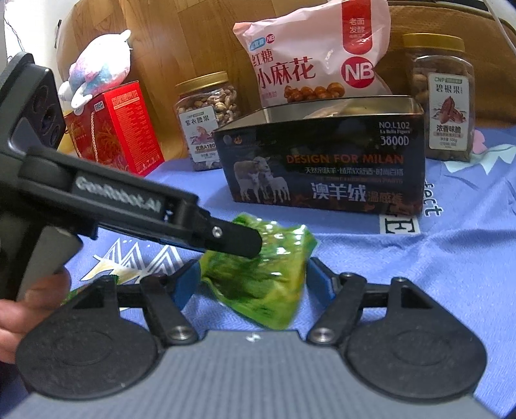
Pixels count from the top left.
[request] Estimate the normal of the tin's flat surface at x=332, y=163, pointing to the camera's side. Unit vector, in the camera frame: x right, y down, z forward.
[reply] [-0.49, 0.54, -0.68]
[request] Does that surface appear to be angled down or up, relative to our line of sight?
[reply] down
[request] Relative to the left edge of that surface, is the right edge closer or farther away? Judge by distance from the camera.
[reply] closer
